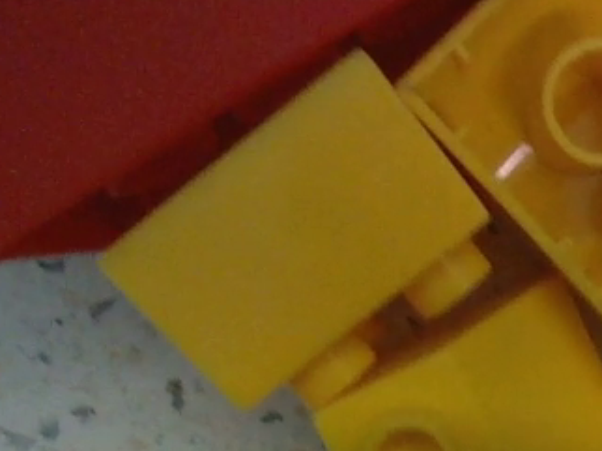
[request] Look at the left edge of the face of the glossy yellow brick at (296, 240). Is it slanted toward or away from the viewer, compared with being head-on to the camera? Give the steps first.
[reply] Normal (right, down, forward): x=-0.18, y=0.08, z=-0.98
Result: Away.
